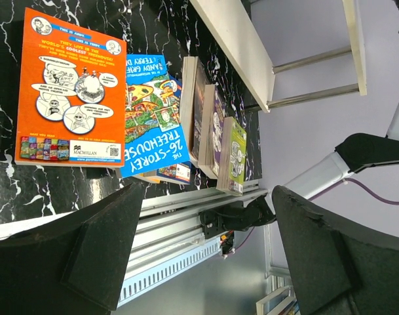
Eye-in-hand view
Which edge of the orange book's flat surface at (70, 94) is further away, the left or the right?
the right edge
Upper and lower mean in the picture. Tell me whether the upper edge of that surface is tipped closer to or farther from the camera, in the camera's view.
farther from the camera
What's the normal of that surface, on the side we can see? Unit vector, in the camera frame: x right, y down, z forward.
[0.55, -0.12, -0.82]
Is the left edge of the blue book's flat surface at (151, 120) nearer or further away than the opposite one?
nearer
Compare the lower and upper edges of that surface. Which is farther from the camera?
the upper edge
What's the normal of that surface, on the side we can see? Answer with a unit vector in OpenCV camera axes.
[0.55, -0.14, -0.82]
